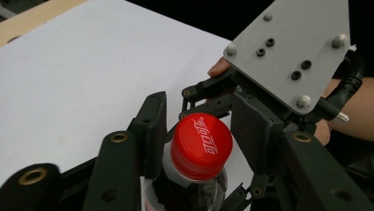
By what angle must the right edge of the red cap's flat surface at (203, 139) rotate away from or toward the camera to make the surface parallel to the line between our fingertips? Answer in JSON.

{"turn": "toward", "degrees": 11}

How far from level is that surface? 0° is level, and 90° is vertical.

3 degrees.

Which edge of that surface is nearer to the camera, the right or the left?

Left.

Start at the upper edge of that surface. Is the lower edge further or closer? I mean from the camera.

Closer.

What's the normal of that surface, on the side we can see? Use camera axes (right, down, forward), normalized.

x=0.19, y=-0.60, z=-0.77

